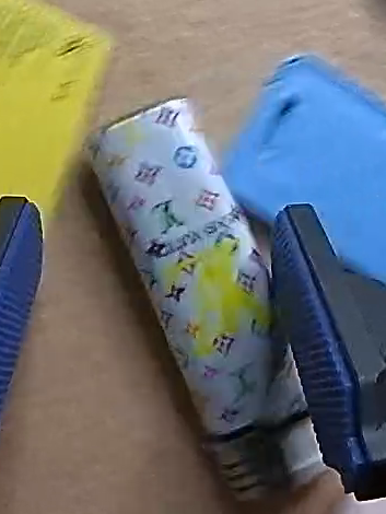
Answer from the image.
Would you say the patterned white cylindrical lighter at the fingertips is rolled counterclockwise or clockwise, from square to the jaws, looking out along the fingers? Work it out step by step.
Ends: upper 137,110; lower 280,487
Axis, lower to upper (right, down, forward): x=-0.35, y=-0.94, z=0.00
Fingers: x=-0.06, y=-0.56, z=0.83
Result: counterclockwise

